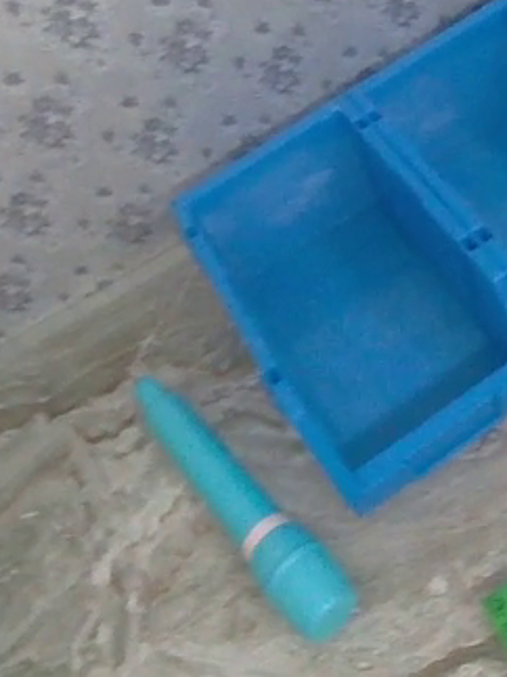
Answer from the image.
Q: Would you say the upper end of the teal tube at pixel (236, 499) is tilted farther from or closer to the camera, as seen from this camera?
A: Farther from the camera
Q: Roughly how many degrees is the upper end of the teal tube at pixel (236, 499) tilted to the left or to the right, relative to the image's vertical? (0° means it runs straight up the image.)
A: To the left by 39 deg
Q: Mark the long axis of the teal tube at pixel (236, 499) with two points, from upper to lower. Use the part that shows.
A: (139, 378) and (340, 627)
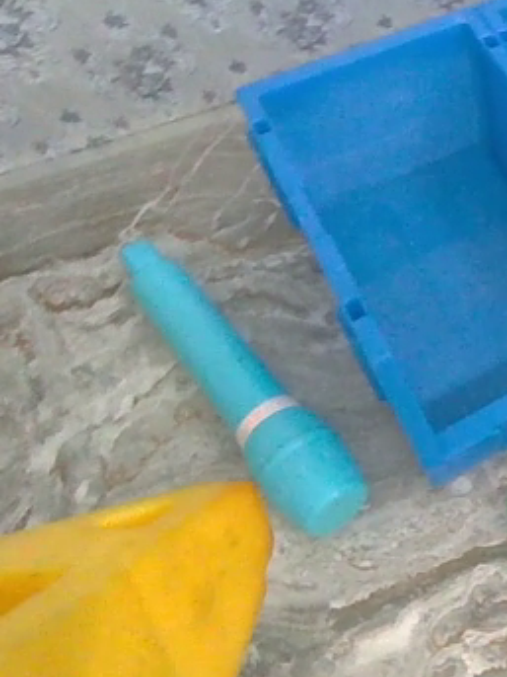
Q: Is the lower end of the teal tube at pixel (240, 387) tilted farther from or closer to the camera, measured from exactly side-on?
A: Closer to the camera
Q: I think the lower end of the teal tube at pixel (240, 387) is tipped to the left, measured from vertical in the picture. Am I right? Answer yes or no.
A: No
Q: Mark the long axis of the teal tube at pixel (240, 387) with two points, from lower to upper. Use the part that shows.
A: (346, 523) and (129, 243)
